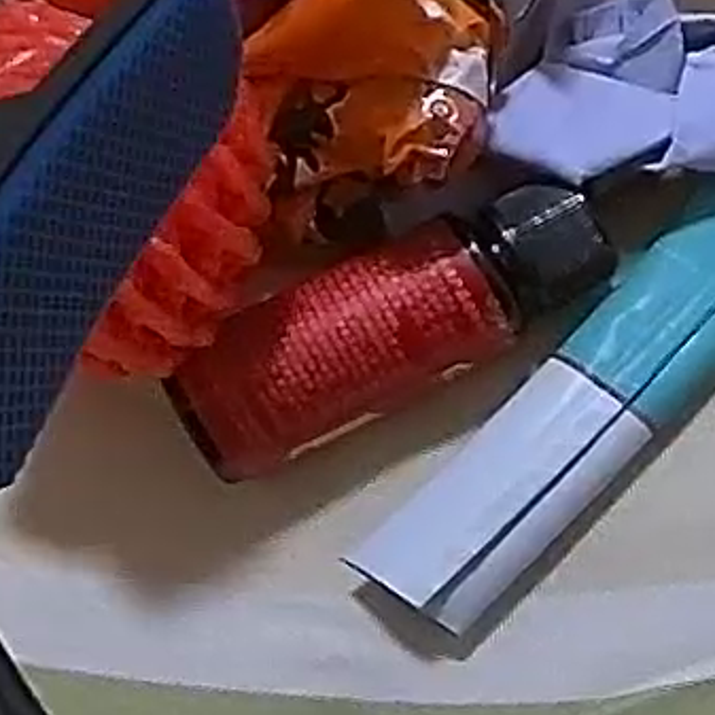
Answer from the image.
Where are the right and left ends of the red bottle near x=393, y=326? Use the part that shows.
x=596, y=216 and x=187, y=426
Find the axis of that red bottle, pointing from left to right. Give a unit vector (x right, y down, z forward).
(0.87, -0.49, 0.01)
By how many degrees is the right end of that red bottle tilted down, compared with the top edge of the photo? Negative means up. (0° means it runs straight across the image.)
-27
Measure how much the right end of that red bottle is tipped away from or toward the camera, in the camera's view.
3 degrees away from the camera
